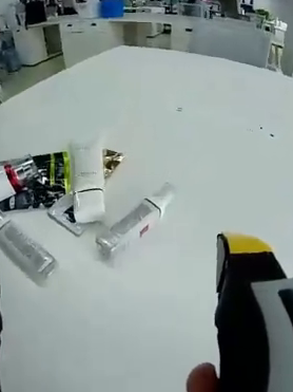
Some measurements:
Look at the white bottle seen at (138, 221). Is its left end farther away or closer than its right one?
closer
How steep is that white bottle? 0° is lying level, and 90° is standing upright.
1°
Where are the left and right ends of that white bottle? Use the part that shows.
(100, 252) and (175, 188)
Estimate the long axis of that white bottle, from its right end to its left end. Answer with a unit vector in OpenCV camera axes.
(-0.66, 0.55, -0.52)
